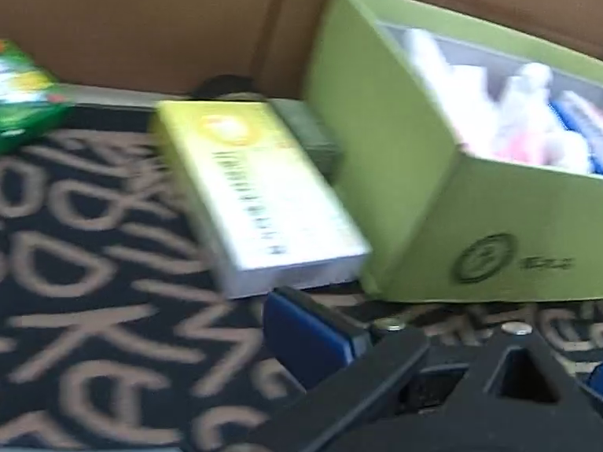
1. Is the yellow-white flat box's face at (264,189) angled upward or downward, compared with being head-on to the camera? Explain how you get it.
Normal (right, down, forward): (0.35, -0.71, -0.61)
Result: Up.
